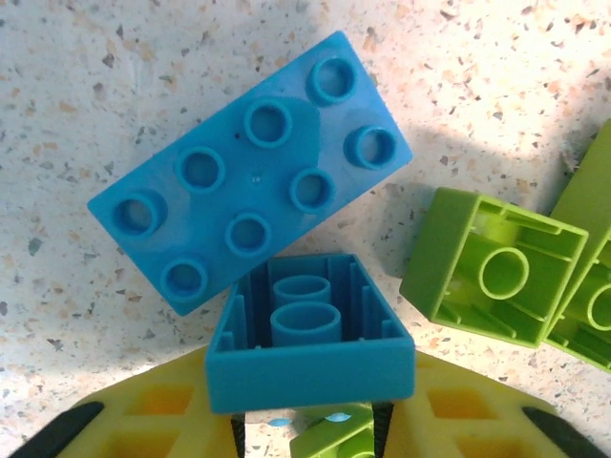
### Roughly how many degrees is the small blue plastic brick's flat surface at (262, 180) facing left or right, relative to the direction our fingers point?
right by 10 degrees

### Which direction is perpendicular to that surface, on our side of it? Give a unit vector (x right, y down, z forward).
[0.15, 0.19, -0.97]

